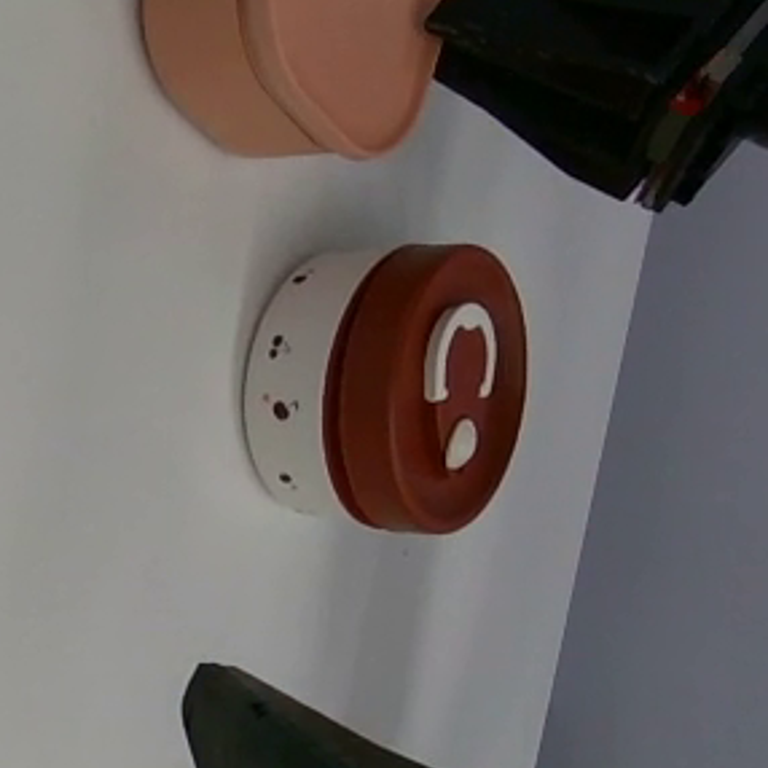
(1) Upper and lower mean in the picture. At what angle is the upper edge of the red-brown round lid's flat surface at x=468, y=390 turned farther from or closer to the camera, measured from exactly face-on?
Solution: closer to the camera by 5 deg
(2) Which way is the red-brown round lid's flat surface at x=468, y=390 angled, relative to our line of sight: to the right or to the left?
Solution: to the right
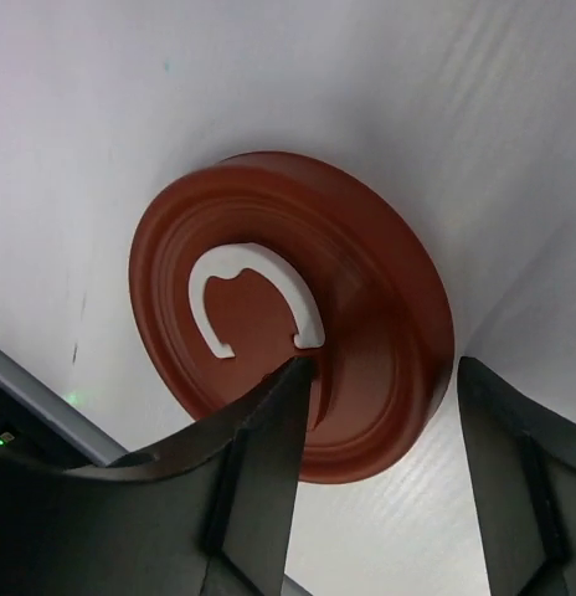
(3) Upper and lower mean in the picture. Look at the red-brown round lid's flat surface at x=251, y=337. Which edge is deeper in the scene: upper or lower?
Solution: the lower edge
